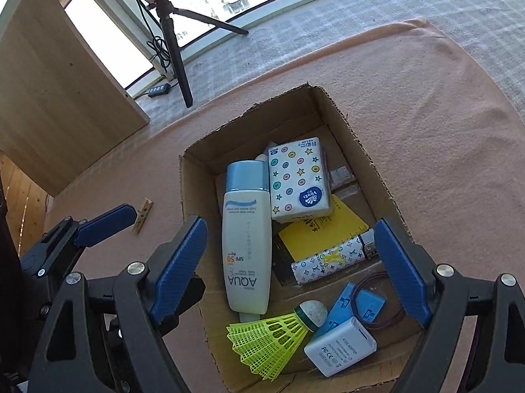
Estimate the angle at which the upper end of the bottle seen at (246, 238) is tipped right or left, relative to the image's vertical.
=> 0 deg
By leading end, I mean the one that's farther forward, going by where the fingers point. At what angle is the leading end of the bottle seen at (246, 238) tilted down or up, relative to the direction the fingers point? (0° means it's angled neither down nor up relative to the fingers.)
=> up by 55 deg
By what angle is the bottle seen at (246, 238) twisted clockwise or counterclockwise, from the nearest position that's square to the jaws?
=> counterclockwise by 2 deg
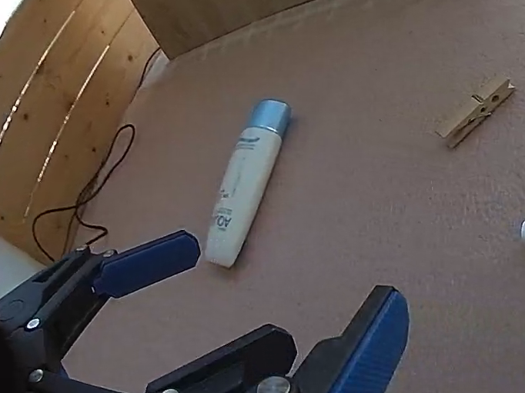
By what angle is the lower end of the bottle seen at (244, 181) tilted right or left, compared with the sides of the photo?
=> left by 20 deg
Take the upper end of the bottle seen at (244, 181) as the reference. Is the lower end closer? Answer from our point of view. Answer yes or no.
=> yes
